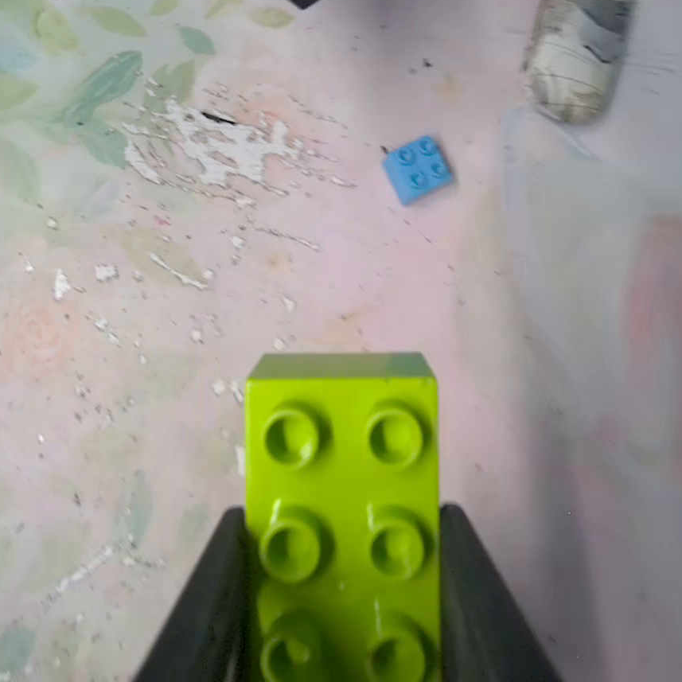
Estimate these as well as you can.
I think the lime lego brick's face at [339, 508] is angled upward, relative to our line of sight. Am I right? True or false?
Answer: False.
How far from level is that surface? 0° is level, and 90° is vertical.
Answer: 16°.
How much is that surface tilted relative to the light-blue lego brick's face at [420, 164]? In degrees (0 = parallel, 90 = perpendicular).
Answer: 10°.
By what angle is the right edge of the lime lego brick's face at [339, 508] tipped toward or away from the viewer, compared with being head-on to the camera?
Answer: Away from the viewer by 1°.
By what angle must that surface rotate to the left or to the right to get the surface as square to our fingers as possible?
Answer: 0°.
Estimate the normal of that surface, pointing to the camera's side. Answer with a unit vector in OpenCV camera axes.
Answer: x=0.02, y=0.16, z=-0.99
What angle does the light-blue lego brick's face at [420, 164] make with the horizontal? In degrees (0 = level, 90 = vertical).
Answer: 5°.
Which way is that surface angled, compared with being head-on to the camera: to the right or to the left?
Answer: To the right.
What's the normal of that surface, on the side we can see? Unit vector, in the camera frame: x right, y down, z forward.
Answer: x=0.14, y=0.02, z=-0.99
